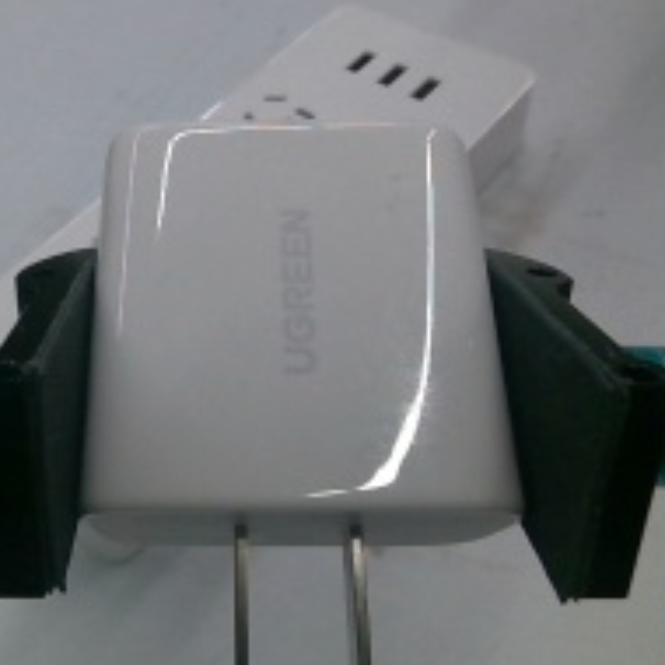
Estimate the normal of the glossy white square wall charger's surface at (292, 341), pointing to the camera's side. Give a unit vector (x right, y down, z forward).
(0.06, -0.35, -0.93)
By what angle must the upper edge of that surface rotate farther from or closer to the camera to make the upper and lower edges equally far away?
Turn it closer to the camera by 20°
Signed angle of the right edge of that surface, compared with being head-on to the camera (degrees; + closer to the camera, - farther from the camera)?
-1
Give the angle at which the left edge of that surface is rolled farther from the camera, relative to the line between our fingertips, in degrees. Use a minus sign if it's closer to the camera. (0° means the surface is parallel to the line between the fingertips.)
4
